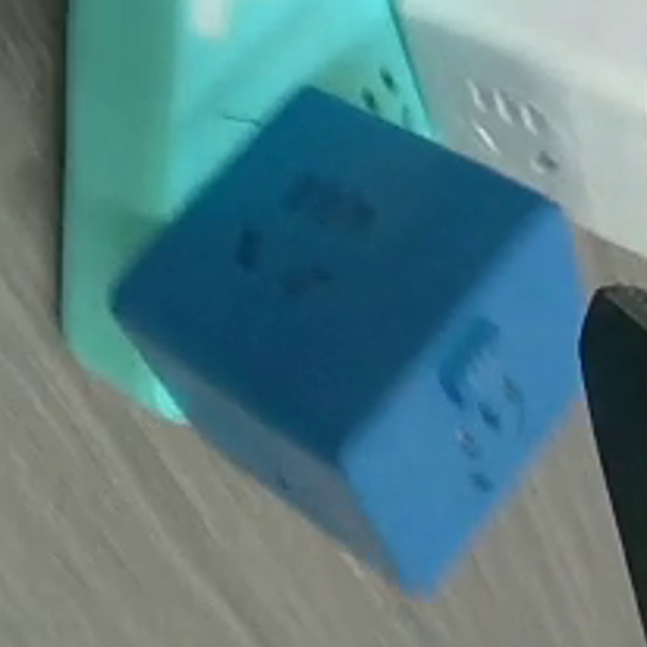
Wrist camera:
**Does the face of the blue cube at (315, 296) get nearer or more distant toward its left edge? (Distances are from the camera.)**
more distant

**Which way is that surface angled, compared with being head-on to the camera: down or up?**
up

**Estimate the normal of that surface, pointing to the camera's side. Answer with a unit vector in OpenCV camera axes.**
(-0.27, -0.46, -0.84)

